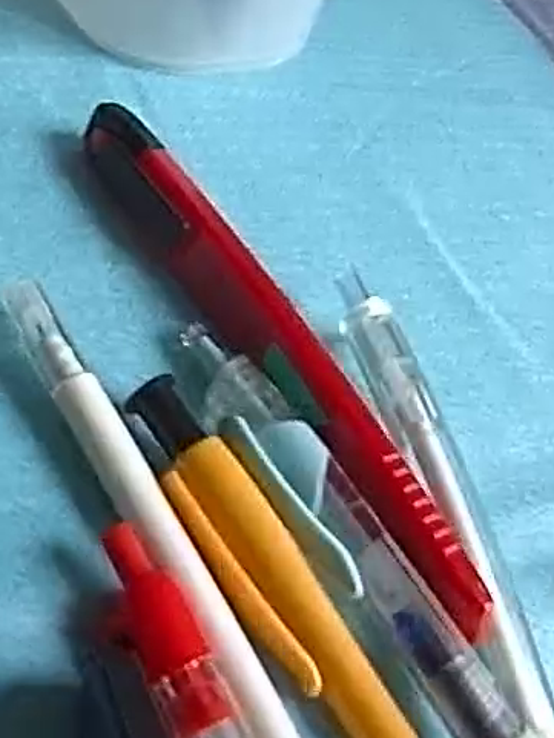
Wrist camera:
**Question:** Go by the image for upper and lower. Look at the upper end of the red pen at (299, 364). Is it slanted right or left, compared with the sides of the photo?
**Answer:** Left

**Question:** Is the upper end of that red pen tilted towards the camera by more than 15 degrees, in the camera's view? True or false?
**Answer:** False

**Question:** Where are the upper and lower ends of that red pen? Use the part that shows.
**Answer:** (85, 116) and (492, 627)

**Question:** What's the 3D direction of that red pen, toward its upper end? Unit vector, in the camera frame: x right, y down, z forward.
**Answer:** x=-0.58, y=-0.73, z=0.37

